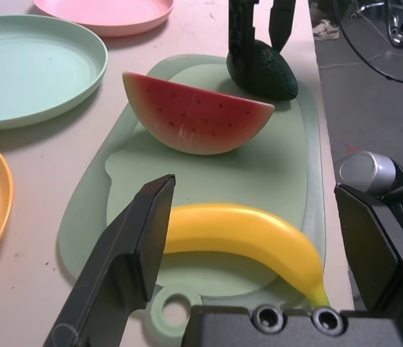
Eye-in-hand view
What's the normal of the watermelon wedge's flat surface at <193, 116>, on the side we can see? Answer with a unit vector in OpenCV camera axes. [-0.13, 0.52, -0.85]
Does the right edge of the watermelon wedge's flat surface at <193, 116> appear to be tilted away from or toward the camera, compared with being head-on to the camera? toward
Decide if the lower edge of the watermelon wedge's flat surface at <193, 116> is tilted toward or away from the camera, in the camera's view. away
